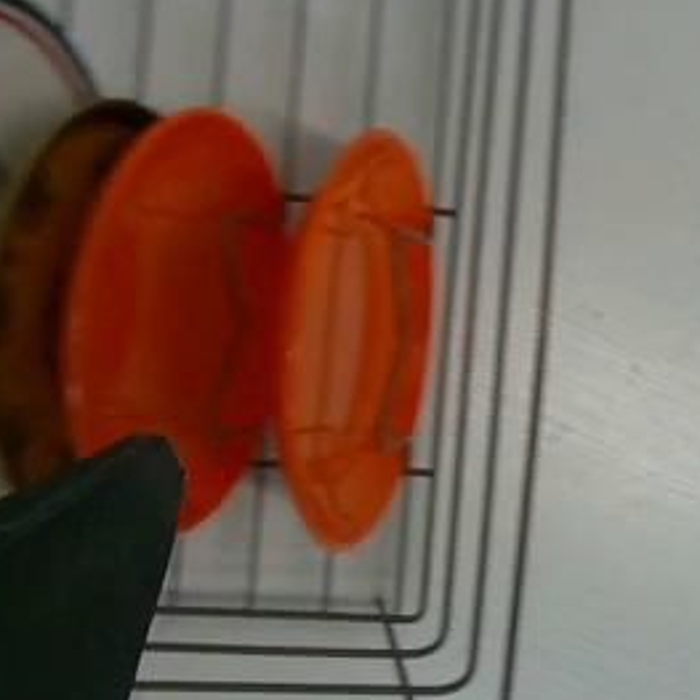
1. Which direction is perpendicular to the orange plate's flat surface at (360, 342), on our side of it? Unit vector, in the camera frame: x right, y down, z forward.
x=0.91, y=0.12, z=-0.39
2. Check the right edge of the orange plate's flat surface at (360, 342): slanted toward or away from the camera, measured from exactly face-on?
Away from the camera
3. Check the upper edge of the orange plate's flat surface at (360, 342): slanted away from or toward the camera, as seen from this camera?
Toward the camera
